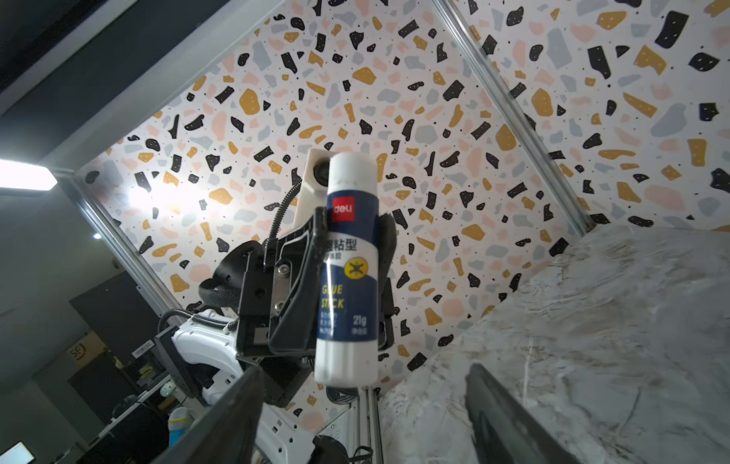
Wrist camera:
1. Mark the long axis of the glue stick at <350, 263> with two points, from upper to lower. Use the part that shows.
<355, 152> and <343, 387>
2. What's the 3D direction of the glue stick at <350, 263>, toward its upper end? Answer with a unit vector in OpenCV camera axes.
x=0.04, y=-0.97, z=0.25
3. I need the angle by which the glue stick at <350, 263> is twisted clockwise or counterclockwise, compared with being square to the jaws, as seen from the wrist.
4 degrees clockwise
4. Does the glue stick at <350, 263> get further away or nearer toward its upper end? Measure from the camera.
further away
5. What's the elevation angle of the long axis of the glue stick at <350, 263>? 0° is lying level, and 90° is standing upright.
47 degrees
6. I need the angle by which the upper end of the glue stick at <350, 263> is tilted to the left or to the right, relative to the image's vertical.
3 degrees to the right
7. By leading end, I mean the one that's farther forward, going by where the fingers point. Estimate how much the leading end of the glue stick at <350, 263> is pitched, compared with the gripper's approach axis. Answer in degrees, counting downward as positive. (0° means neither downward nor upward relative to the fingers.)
-48
